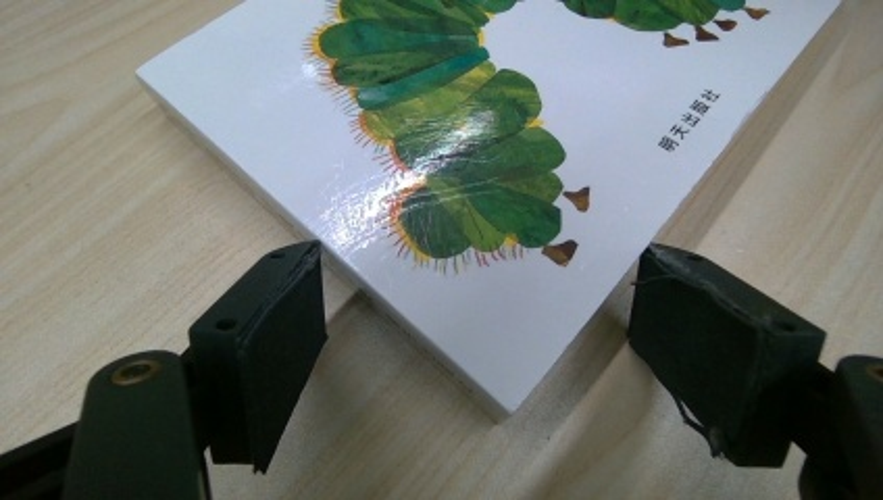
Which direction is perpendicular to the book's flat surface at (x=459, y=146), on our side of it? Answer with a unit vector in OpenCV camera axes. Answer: (0.03, -0.39, -0.92)
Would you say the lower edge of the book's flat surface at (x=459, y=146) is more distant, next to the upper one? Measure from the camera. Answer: No.
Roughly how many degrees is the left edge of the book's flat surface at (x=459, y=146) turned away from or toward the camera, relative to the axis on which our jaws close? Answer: 2° toward the camera.
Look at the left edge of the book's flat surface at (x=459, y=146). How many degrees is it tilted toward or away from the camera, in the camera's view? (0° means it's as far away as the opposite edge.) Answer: 4° toward the camera.
